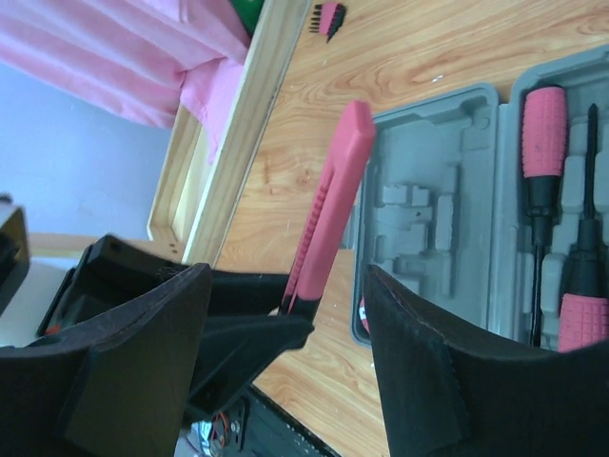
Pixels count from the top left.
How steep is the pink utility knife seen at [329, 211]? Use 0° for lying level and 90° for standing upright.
14 degrees

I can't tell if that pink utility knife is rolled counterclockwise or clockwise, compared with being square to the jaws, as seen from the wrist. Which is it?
Clockwise

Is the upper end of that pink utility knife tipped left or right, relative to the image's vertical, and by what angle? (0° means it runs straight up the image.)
18 degrees right

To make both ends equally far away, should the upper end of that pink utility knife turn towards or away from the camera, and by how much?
Turn it 34 degrees away from the camera

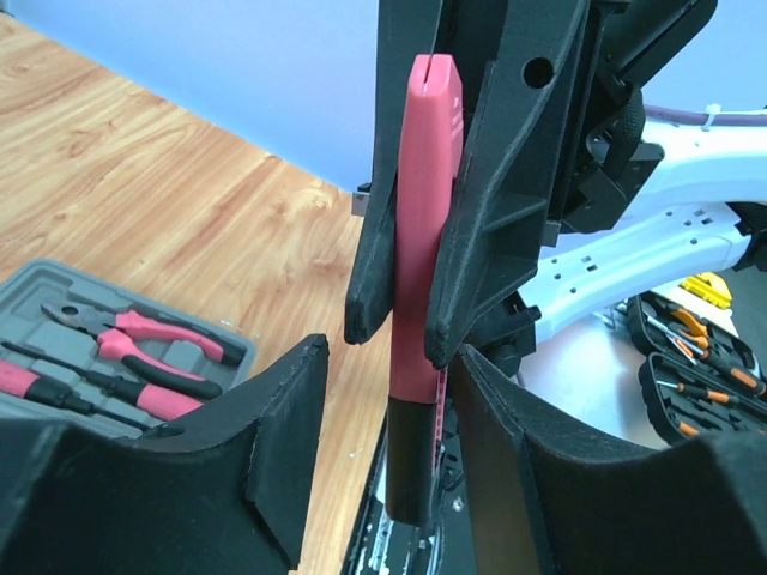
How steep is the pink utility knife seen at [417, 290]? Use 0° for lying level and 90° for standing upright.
61 degrees

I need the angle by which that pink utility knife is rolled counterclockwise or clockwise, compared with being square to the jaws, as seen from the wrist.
0 degrees

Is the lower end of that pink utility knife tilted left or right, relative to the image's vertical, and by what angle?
3 degrees left

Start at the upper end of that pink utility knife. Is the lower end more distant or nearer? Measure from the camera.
More distant

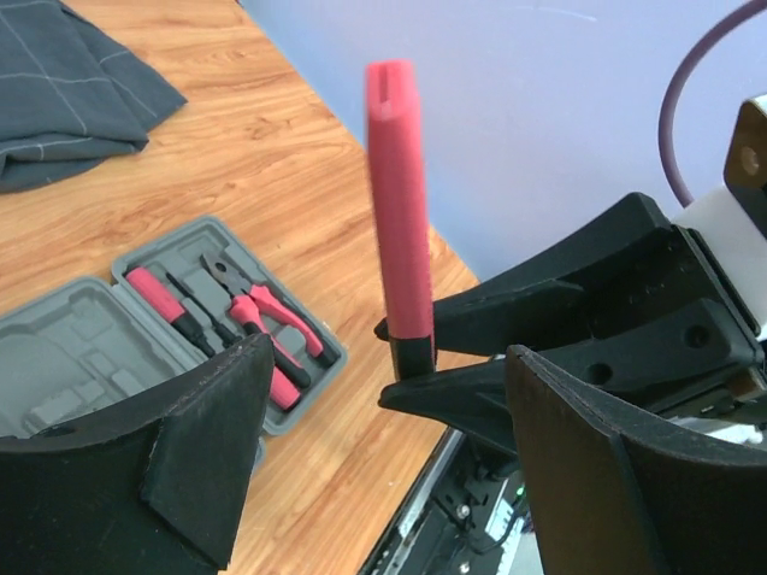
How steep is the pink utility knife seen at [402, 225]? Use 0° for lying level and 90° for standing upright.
51 degrees

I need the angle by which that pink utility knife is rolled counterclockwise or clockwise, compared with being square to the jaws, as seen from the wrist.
5 degrees counterclockwise

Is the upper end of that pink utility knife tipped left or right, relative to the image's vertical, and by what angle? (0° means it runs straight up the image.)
4 degrees left

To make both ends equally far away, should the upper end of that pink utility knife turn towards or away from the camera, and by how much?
Turn it 50 degrees away from the camera

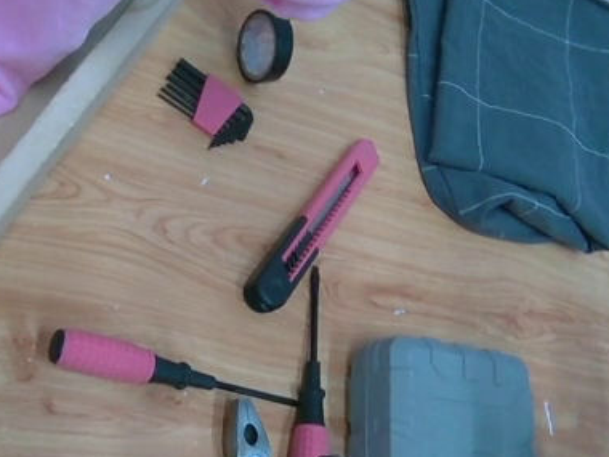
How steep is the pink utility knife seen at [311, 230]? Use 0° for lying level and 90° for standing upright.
4 degrees

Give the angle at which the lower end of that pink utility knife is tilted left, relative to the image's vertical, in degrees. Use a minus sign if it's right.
36

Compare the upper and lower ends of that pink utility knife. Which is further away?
The upper end

